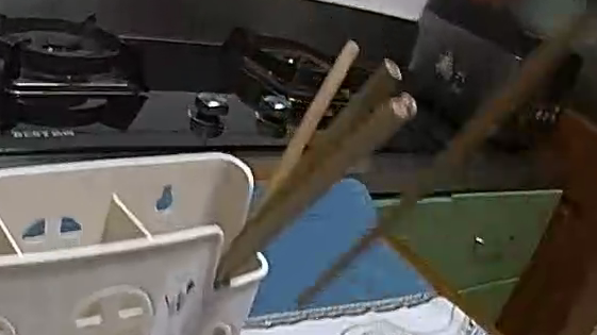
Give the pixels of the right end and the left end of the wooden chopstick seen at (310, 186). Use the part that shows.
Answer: (409, 95) and (210, 277)
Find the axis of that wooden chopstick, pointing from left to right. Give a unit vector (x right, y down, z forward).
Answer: (0.57, -0.55, -0.60)
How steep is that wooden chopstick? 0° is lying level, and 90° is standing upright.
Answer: 63 degrees.
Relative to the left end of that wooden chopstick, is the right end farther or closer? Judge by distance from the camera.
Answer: Closer.
